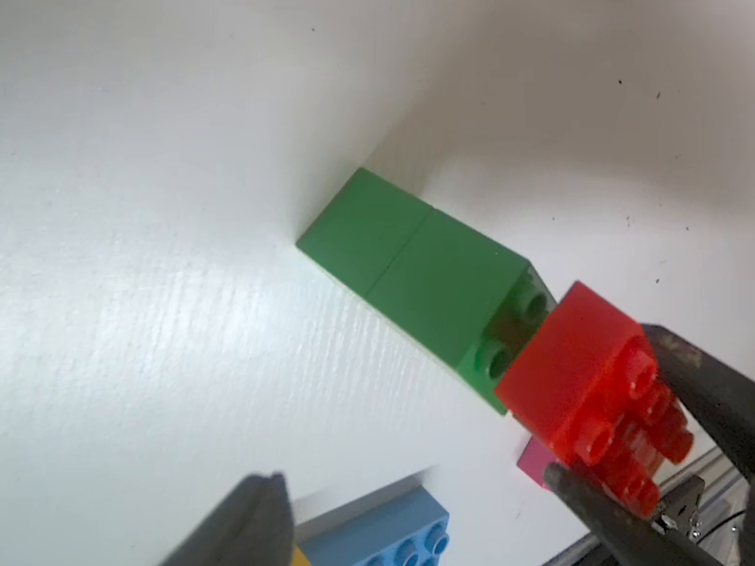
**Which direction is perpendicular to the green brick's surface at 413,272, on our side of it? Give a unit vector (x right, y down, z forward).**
x=-0.53, y=-0.43, z=-0.73

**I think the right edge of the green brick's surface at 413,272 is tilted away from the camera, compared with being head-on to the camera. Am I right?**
no

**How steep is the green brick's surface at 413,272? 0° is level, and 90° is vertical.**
88 degrees

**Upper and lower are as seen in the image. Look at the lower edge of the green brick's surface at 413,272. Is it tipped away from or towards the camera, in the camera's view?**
towards

